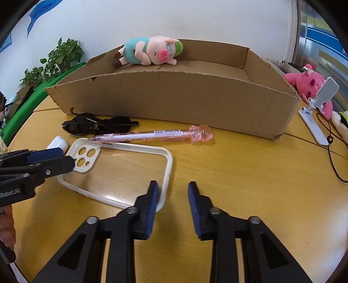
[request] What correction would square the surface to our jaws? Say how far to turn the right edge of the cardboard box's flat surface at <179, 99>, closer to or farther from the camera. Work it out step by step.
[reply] Normal (right, down, forward): [-0.18, 0.82, -0.54]
Line between the fingertips: [1.00, 0.00, 0.01]
Result: turn it farther from the camera by 11°
